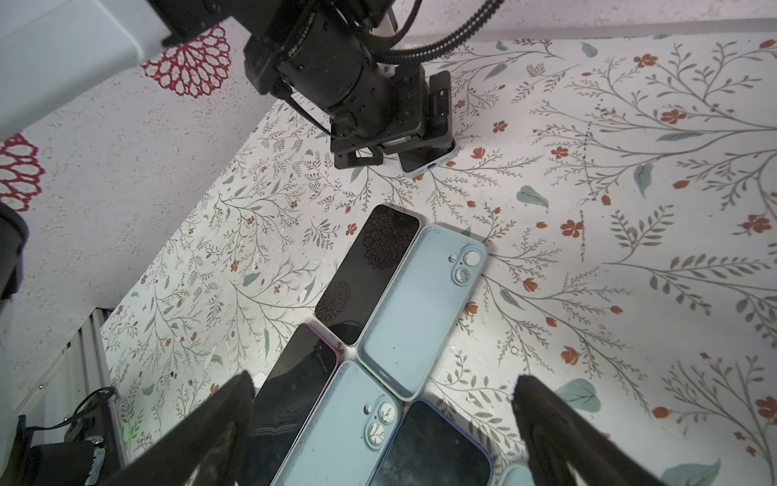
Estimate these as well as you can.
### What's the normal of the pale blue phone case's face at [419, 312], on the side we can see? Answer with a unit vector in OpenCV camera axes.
[-0.43, -0.43, -0.79]

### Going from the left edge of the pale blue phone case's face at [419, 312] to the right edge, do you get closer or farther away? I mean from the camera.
Closer.

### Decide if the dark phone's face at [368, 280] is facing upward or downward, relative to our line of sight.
Up.

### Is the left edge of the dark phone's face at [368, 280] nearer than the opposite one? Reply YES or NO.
NO

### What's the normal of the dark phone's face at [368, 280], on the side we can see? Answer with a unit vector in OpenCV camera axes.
[-0.43, -0.41, -0.81]

